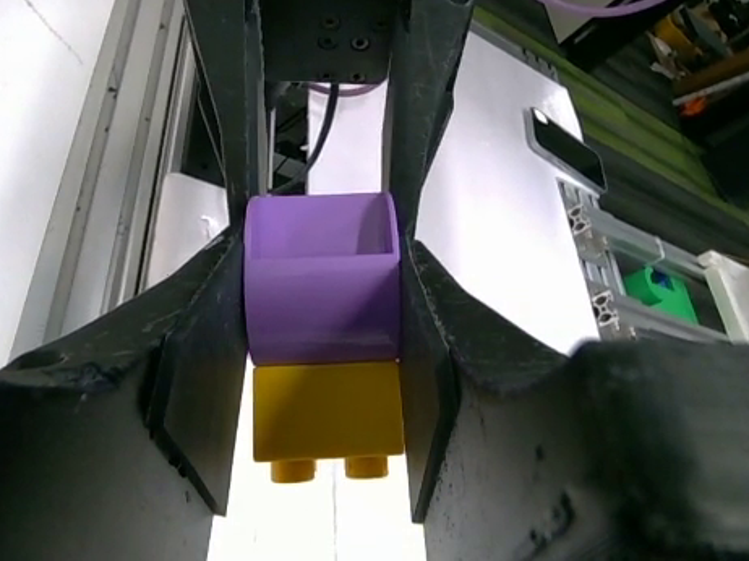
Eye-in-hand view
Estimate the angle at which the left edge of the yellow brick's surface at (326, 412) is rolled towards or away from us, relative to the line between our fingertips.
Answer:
0°
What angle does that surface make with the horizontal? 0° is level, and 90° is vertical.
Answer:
45°
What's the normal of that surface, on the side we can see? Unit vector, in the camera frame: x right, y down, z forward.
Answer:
[0.04, 0.03, -1.00]
